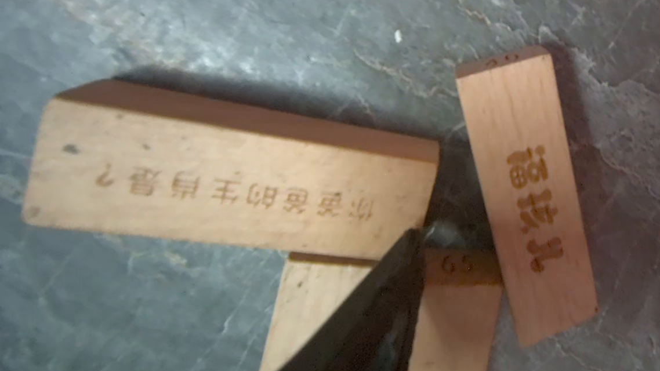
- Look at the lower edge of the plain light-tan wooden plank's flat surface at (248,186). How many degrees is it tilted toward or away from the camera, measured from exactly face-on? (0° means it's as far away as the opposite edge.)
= away by 27 deg
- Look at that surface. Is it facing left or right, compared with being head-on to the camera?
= left
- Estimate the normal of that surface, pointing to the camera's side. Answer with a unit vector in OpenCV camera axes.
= x=-0.23, y=0.43, z=-0.87
